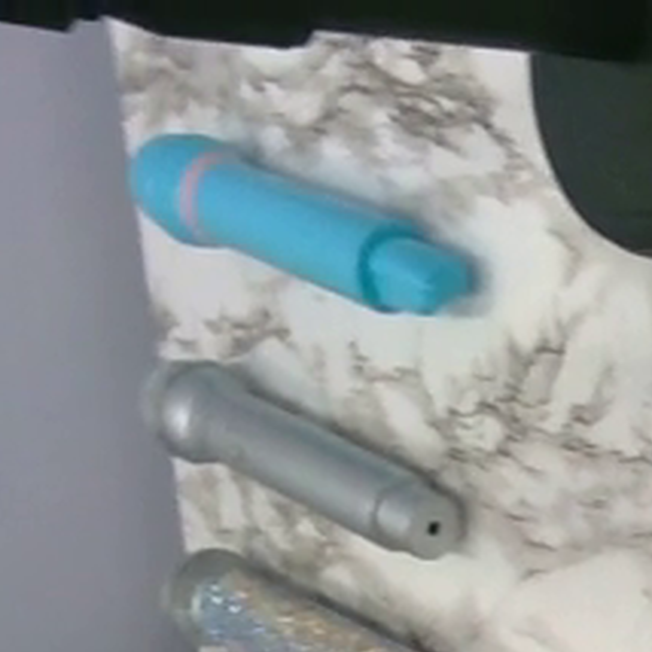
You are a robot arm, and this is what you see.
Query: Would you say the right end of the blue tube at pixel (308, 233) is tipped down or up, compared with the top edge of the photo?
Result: Down.
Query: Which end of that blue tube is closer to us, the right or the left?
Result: Right.
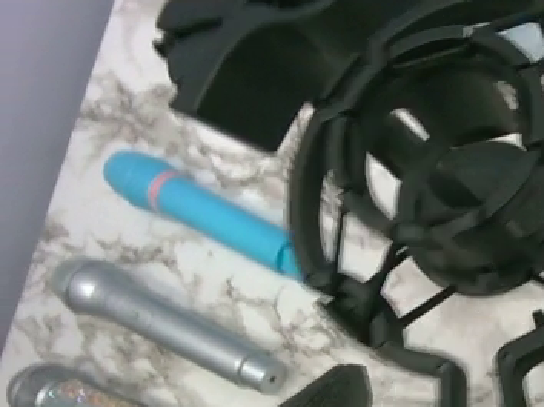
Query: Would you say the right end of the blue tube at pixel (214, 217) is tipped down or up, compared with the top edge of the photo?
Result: Down.
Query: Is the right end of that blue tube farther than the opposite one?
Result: No.
